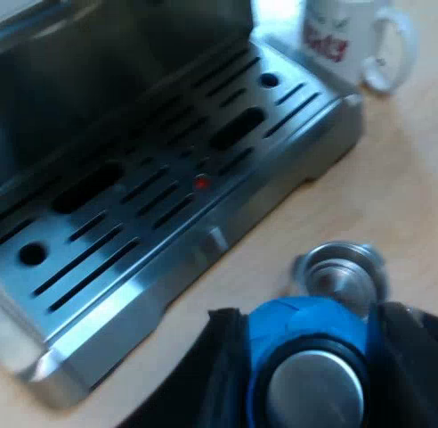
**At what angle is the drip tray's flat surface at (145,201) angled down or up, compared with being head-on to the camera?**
37 degrees up

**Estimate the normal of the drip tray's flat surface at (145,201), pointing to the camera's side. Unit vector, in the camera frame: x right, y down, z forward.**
[-0.05, -0.57, -0.82]

